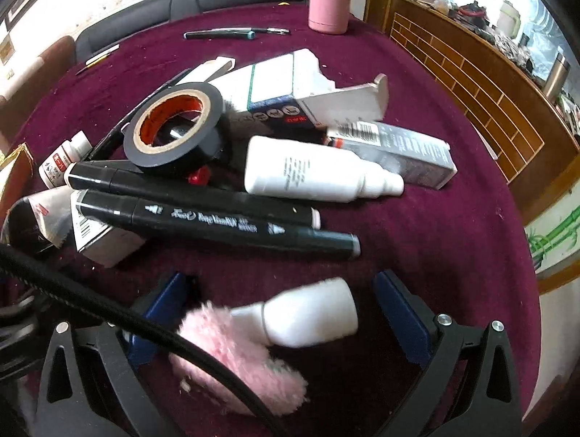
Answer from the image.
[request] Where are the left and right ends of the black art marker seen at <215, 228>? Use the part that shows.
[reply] <75, 201> and <360, 246>
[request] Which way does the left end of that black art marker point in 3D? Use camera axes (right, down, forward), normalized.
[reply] (-0.95, -0.15, -0.29)
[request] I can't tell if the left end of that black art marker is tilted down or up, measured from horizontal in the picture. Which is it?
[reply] up
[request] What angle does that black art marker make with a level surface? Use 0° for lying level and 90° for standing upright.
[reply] 17 degrees
